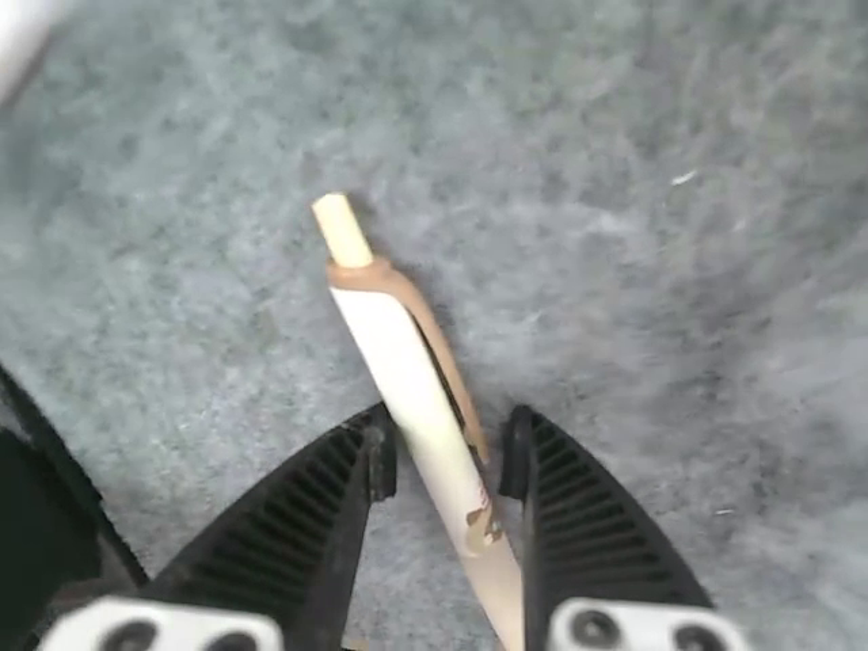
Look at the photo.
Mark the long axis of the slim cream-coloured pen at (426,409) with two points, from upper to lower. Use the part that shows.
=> (333,192) and (527,647)
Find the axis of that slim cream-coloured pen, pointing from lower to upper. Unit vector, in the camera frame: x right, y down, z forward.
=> (-0.34, -0.86, -0.39)
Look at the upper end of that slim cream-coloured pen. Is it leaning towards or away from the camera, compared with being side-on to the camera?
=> Towards
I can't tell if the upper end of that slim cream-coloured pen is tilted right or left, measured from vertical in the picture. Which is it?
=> Left
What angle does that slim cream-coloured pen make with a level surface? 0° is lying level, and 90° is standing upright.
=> 2 degrees
